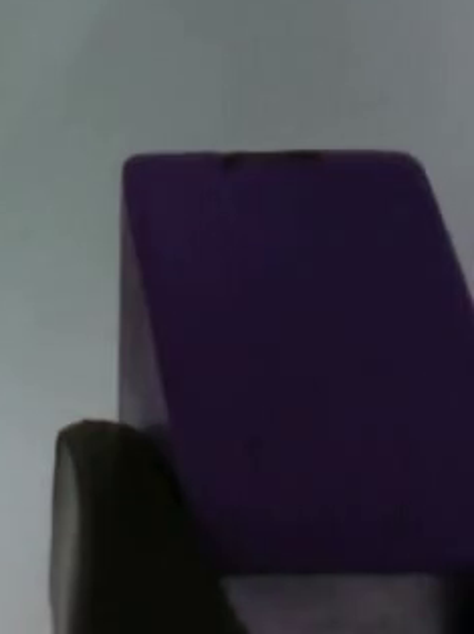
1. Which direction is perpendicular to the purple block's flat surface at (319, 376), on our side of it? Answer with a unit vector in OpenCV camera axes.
(0.19, -0.51, -0.84)
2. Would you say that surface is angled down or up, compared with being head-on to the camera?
up
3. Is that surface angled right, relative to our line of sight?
yes
